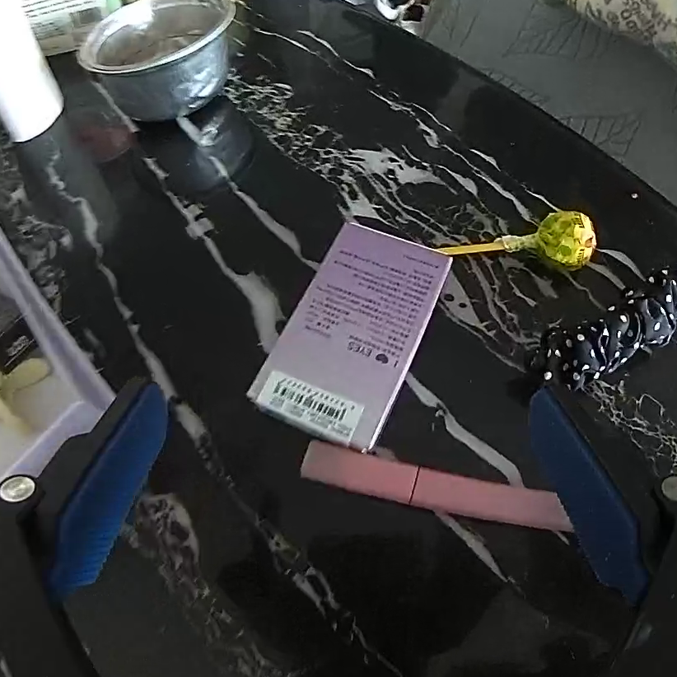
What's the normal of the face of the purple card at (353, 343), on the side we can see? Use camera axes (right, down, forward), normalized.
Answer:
x=-0.03, y=-0.41, z=-0.91
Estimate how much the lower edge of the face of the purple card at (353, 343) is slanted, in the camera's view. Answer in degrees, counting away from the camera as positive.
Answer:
-24
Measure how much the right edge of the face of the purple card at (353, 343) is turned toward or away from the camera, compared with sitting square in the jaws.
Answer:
2 deg toward the camera
